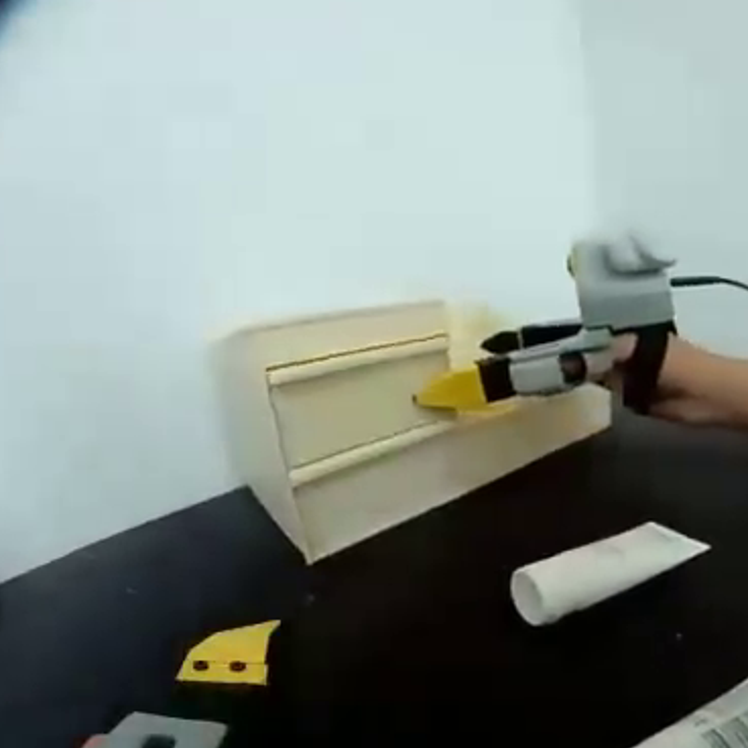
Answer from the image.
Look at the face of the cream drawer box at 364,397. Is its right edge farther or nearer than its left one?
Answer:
farther
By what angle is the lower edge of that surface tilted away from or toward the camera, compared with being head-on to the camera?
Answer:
6° away from the camera
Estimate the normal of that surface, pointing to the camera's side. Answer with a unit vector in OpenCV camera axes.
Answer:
x=0.47, y=0.05, z=-0.88
